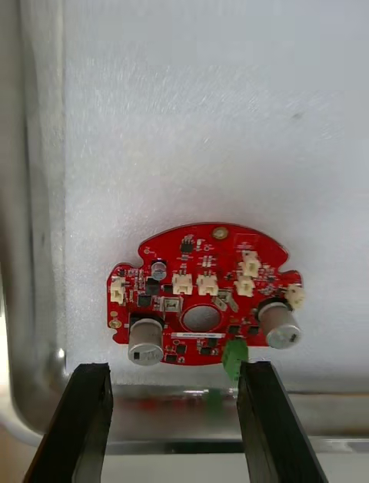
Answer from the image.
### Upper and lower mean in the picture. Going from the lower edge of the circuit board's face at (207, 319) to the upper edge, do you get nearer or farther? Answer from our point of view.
nearer

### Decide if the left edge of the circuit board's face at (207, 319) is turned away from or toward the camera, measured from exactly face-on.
toward

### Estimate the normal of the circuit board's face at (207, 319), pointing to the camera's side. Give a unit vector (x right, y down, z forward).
[0.09, 0.54, -0.84]

